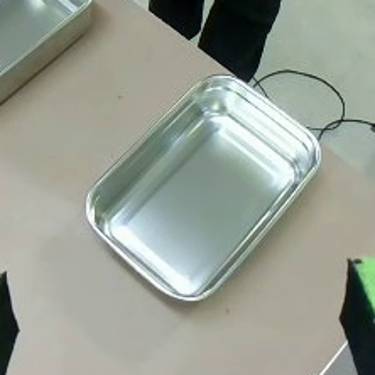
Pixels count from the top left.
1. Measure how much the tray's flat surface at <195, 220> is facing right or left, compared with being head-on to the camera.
right by 6 degrees
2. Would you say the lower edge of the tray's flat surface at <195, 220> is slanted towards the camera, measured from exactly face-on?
yes
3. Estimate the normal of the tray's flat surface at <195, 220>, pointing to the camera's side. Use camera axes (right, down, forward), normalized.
(0.08, -0.34, -0.94)
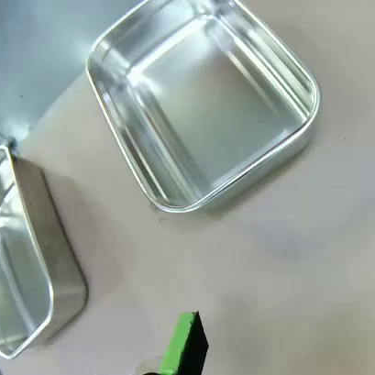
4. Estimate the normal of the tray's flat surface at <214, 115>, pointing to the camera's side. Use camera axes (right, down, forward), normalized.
(-0.40, -0.15, -0.90)
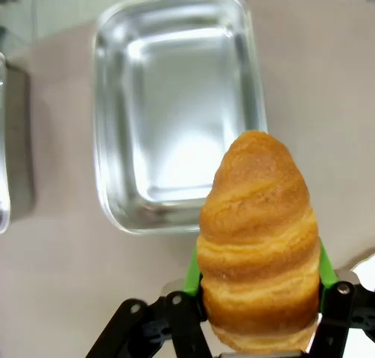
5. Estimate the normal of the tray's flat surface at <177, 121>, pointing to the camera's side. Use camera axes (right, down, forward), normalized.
(-0.12, 0.12, -0.99)
